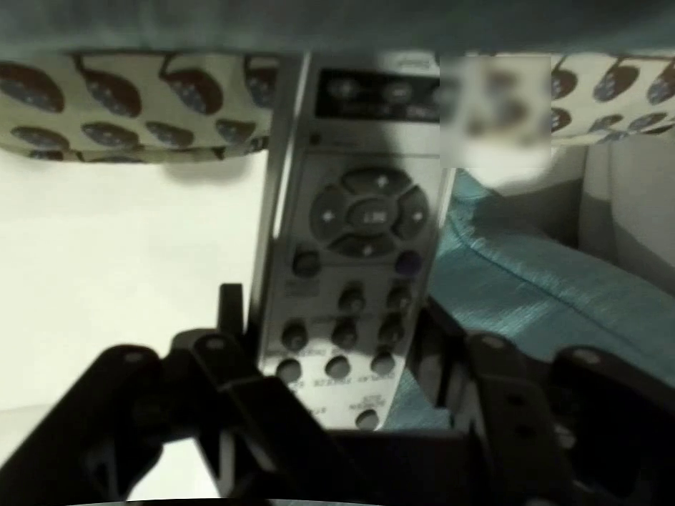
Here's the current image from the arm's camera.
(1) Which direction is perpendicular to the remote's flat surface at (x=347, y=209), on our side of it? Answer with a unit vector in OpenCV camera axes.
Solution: [0.38, 0.38, -0.84]
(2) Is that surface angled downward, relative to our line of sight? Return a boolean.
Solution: True
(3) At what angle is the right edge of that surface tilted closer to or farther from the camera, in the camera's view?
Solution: Farther from the camera by 25 deg.
